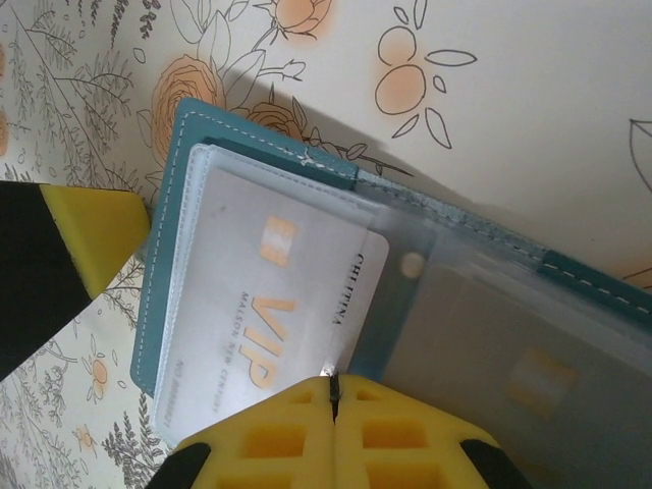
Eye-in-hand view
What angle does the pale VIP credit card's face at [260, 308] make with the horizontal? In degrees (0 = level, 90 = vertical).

6 deg

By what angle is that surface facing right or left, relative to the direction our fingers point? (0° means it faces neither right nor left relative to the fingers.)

left by 30 deg

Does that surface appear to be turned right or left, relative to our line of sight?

left

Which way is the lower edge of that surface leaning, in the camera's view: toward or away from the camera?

away

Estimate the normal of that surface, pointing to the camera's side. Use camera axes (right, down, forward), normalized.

[-0.48, 0.11, -0.87]

